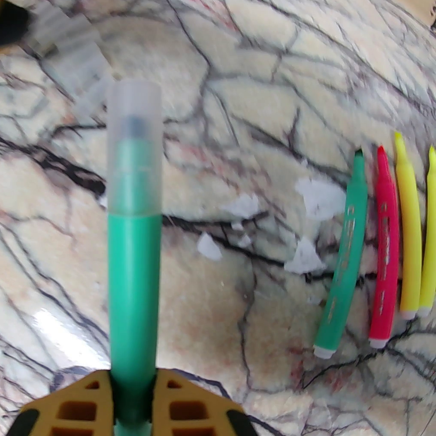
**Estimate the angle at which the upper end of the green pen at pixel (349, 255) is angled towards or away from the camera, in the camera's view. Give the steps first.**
Ends: upper (357, 149); lower (321, 358)
Axis, lower to upper (right, down, forward): (0.24, -0.95, 0.21)
Result: 12° away

